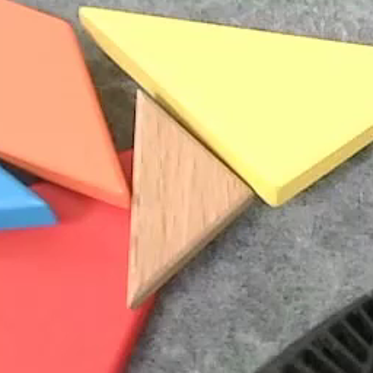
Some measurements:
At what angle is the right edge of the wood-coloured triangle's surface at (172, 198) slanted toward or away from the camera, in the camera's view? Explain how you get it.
Normal (right, down, forward): [-0.06, -0.32, -0.95]
Result: 4° toward the camera

